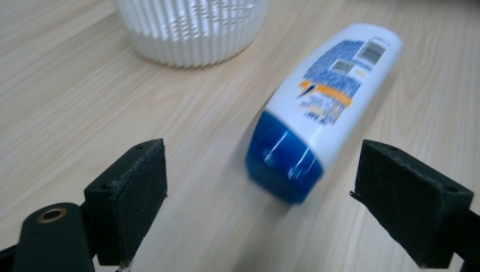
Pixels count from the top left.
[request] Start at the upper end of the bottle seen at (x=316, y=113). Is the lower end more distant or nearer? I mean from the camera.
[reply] nearer
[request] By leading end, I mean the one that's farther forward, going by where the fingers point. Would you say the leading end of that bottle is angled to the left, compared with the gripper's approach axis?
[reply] no
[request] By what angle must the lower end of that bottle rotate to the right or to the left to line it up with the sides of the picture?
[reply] turn it right by 32°
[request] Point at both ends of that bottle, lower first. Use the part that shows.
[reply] (x=267, y=190) and (x=373, y=22)
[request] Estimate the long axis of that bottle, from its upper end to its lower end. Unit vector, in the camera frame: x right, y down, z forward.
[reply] x=-0.56, y=0.71, z=-0.43
